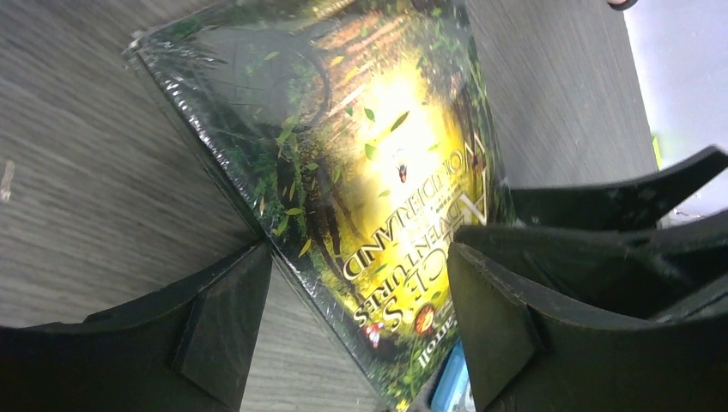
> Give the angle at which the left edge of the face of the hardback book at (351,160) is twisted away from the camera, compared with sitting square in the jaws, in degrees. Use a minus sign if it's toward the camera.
-38
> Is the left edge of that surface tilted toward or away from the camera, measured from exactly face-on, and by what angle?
37 deg toward
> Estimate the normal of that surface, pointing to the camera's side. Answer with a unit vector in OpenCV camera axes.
x=0.62, y=0.16, z=-0.77
